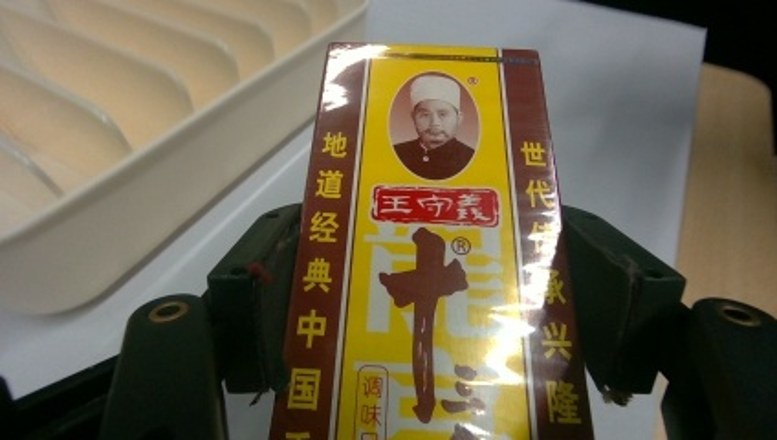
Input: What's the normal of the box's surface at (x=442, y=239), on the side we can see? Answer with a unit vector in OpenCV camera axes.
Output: x=0.03, y=-0.31, z=-0.95
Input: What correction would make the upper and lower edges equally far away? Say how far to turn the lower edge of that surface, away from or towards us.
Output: turn it 16 degrees away from us
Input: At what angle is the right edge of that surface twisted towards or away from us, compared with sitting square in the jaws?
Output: 2 degrees away from us
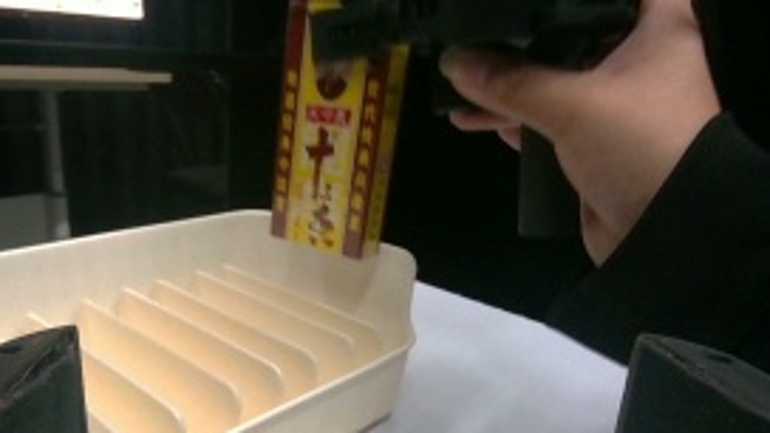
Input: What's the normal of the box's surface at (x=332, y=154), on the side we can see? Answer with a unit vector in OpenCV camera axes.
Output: x=-0.53, y=0.08, z=-0.84
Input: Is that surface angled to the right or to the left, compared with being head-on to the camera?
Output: to the left
